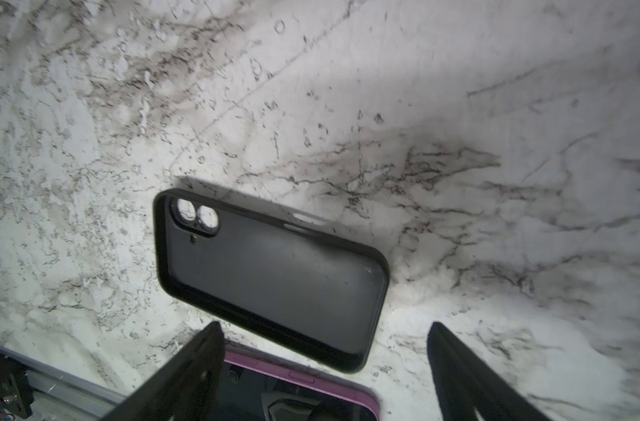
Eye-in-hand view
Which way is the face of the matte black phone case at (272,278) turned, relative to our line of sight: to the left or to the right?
Left.
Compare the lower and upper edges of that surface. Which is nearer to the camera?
Upper.
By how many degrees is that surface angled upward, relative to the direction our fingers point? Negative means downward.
13
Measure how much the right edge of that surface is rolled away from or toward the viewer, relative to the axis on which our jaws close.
16 degrees toward.
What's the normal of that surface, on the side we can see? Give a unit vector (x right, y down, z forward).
(-0.29, 0.26, -0.92)
